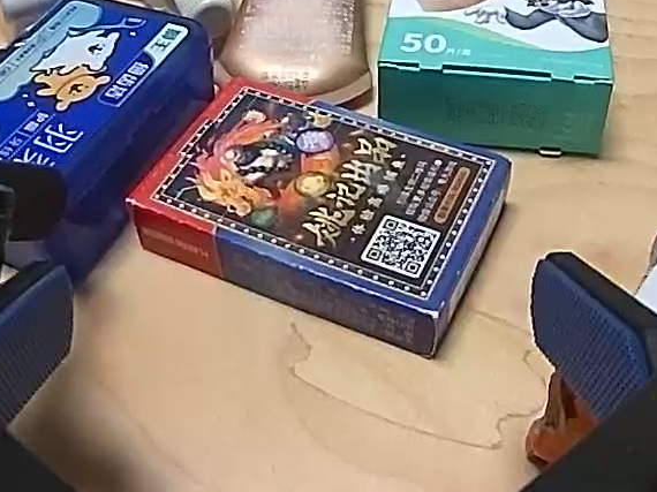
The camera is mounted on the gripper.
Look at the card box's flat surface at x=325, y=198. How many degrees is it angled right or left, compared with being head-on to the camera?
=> left by 2 degrees
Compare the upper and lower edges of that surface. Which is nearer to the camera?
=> lower
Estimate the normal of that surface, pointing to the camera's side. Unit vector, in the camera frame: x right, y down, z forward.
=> [-0.02, -0.59, -0.81]
